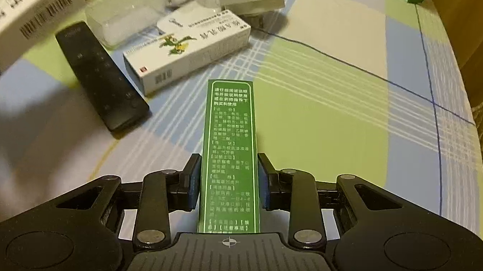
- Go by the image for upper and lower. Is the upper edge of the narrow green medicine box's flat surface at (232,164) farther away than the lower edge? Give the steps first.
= Normal (right, down, forward): [0.06, -0.46, -0.89]
Result: yes
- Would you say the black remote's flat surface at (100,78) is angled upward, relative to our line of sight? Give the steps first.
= Normal (right, down, forward): [0.14, -0.45, -0.88]
Result: yes
